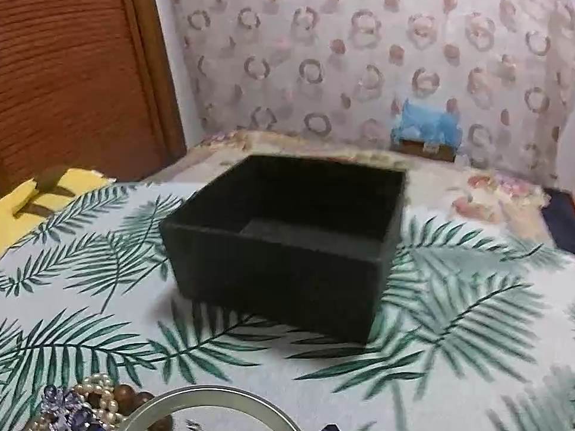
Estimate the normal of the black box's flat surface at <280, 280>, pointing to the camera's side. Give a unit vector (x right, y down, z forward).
x=-0.37, y=0.47, z=-0.81
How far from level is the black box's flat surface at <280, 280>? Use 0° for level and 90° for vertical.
89°
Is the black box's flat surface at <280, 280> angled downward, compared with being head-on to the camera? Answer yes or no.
yes
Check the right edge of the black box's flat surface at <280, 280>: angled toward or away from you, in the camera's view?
toward
